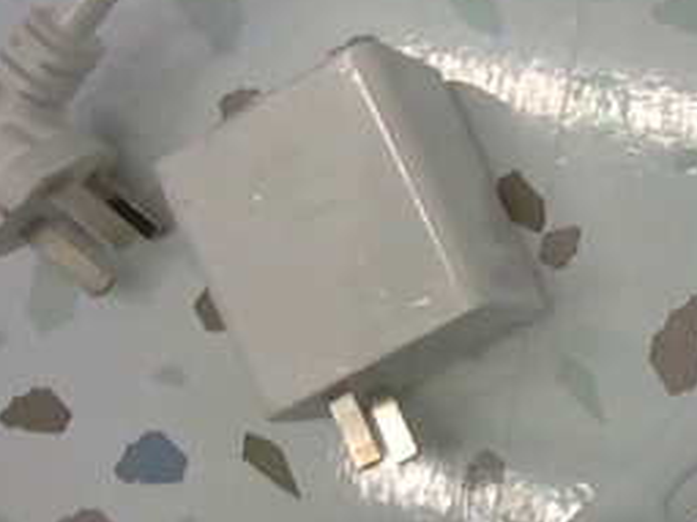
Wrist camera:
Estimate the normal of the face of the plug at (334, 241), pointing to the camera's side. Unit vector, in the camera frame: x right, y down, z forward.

x=-0.58, y=-0.06, z=-0.81

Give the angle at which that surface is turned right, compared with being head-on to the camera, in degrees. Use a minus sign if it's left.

-36

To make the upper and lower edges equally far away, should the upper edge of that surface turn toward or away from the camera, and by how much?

Turn it toward the camera by 5°.

